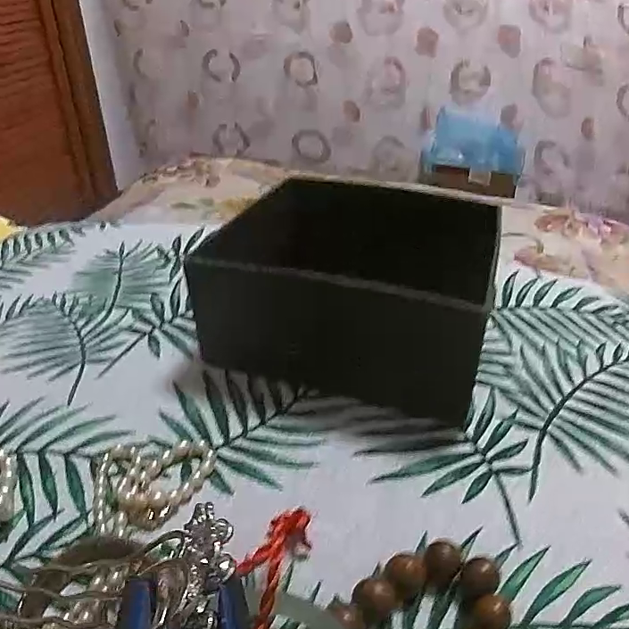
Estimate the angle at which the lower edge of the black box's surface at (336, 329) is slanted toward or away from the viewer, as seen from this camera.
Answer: Away from the viewer by 34 degrees.
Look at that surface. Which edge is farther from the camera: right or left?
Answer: The left edge.
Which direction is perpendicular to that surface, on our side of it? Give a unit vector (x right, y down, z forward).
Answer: (-0.35, 0.51, -0.79)
